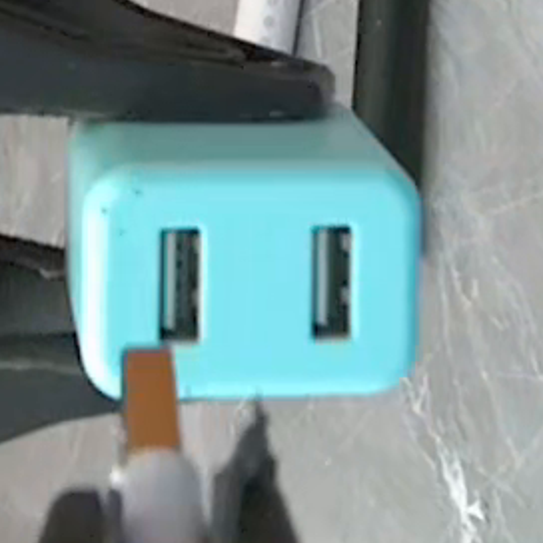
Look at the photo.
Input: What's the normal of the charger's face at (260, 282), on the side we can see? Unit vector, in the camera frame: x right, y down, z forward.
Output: (0.14, 0.23, -0.96)
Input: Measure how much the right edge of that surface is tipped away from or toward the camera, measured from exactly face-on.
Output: 8° away from the camera
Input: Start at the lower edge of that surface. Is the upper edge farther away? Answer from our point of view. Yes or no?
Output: no
